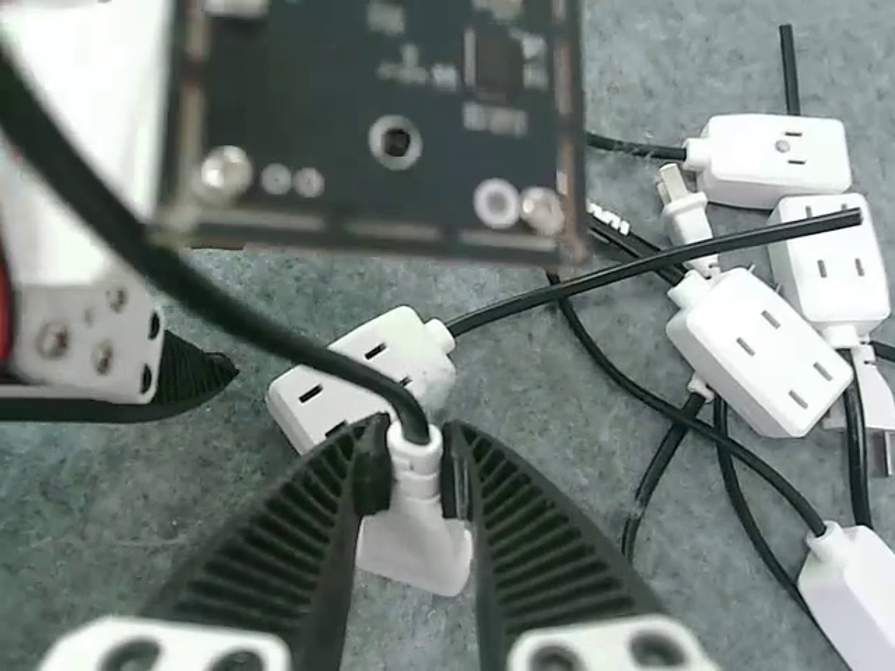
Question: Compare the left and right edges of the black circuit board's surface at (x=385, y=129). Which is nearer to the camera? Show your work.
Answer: Normal (right, down, forward): [0.23, -0.09, -0.97]
Result: The left edge

